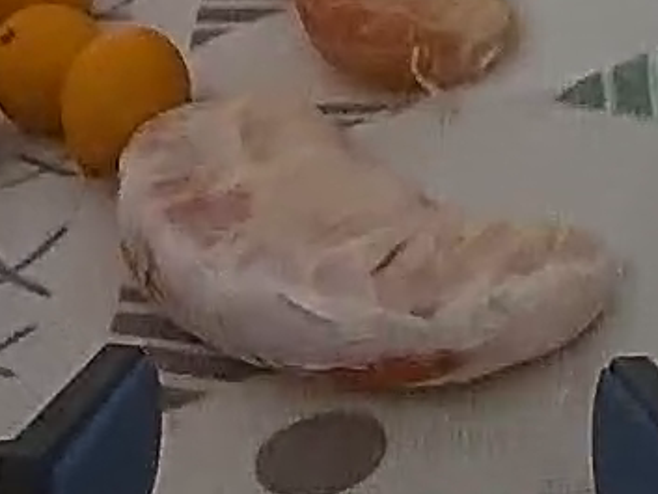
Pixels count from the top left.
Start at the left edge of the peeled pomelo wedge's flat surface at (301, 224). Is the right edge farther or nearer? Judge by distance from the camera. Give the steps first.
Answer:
Normal (right, down, forward): (-0.17, -0.75, -0.64)
Result: Nearer
